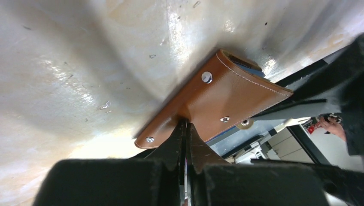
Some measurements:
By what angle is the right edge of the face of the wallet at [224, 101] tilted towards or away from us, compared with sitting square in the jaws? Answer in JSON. {"direction": "away", "degrees": 9}
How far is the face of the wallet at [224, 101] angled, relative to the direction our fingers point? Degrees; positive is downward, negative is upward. 9
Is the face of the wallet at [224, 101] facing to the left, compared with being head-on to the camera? No
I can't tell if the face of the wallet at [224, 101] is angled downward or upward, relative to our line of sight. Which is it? Down
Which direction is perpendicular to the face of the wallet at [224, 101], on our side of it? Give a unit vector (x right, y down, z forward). x=0.14, y=0.85, z=-0.51
